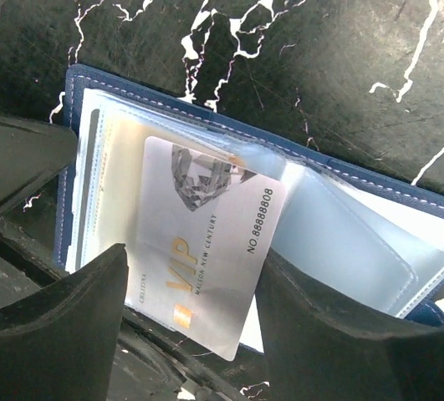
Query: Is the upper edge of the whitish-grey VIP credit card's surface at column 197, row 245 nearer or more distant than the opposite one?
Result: nearer
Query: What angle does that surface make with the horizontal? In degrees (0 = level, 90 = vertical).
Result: 7°
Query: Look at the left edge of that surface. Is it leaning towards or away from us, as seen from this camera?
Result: away from us
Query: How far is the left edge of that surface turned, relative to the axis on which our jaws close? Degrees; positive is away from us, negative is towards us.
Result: 22
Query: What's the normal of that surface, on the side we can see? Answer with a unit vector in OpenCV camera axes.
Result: [-0.29, 0.40, -0.87]
